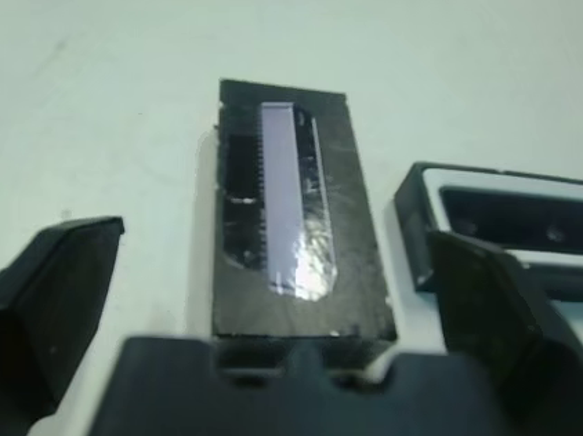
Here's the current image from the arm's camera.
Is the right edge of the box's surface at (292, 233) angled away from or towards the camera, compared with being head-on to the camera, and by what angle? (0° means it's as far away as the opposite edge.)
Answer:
away by 11 degrees
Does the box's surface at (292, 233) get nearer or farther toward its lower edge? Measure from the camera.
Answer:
nearer
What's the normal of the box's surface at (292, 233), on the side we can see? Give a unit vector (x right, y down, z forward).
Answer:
[0.16, -0.59, -0.79]
